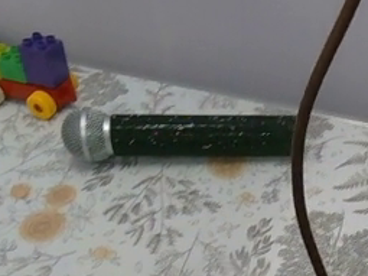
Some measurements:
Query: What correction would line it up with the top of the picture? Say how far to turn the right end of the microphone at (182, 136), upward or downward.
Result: 0 degrees
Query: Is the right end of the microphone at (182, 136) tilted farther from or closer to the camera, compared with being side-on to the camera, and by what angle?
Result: 3 degrees closer to the camera
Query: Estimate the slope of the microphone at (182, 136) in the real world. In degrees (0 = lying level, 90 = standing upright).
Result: 3 degrees
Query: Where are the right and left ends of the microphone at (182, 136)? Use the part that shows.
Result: (295, 136) and (61, 136)
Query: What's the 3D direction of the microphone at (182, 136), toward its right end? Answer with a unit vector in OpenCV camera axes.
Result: (1.00, -0.03, -0.05)
